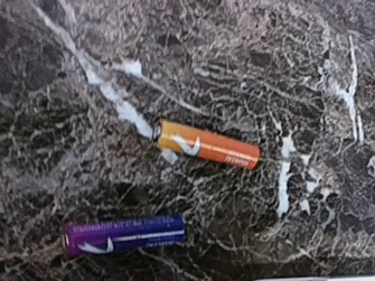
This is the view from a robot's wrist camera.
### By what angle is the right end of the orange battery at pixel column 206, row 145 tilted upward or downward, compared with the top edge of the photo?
14° down

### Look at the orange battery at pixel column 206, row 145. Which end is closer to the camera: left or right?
left

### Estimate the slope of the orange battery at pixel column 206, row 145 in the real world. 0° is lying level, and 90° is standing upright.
1°

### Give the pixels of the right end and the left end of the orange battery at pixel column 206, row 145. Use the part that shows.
column 258, row 159 and column 153, row 132

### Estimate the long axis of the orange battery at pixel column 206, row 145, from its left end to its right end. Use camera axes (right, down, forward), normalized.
[0.91, 0.24, 0.35]

